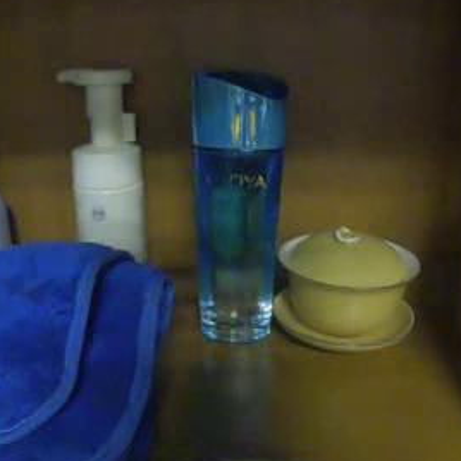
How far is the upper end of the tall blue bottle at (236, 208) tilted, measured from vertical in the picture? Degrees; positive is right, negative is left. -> 2
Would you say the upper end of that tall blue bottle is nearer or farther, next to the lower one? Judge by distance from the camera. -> nearer
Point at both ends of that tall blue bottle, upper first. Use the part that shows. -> (241, 72) and (232, 344)
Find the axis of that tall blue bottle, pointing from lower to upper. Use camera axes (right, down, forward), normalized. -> (0.02, -0.91, -0.41)
